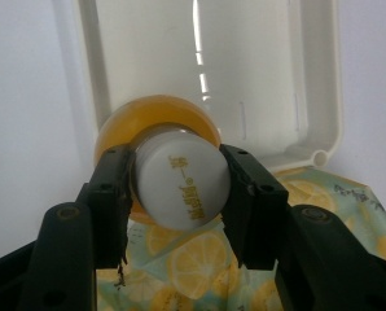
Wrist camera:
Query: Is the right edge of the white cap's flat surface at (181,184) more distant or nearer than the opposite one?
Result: More distant.
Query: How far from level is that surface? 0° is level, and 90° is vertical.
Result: 6 deg.
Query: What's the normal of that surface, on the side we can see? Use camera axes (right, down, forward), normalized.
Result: [0.23, 0.06, -0.97]
